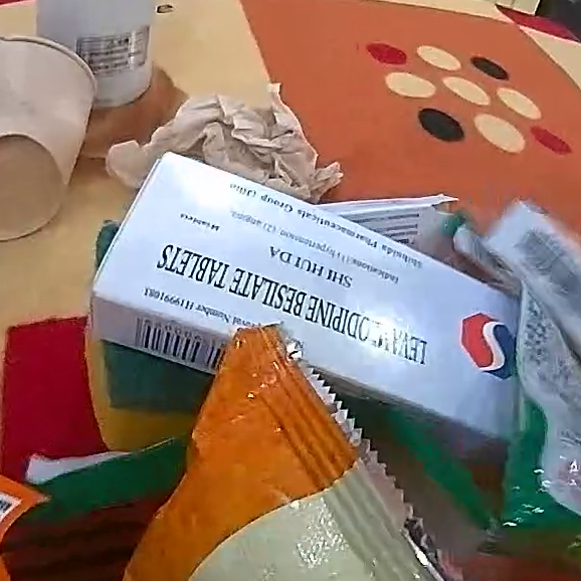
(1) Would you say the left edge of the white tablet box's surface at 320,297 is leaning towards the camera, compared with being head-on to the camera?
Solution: Yes.
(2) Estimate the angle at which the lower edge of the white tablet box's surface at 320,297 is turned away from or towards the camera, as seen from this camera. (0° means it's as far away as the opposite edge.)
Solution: Towards by 31°.
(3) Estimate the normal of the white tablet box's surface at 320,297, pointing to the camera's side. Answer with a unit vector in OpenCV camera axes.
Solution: [0.31, -0.49, -0.81]
